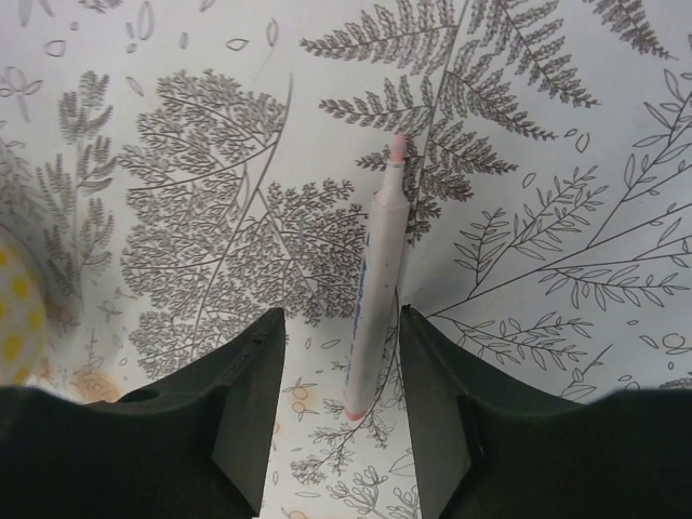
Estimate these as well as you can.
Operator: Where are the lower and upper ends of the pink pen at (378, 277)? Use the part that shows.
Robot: (355, 420) and (401, 134)
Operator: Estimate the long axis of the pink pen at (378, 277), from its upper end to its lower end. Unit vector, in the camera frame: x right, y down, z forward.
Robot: [-0.10, 0.86, 0.49]
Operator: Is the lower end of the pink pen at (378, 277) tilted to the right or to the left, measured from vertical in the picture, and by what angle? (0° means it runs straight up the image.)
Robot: To the left by 9 degrees.
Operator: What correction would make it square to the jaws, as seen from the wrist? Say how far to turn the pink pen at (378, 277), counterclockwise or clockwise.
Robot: Turn it counterclockwise by 6 degrees.
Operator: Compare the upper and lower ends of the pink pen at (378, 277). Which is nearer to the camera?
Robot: The upper end.
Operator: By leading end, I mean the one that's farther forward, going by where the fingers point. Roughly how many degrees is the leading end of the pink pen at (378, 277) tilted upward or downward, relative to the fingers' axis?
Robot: Upward by 70 degrees.
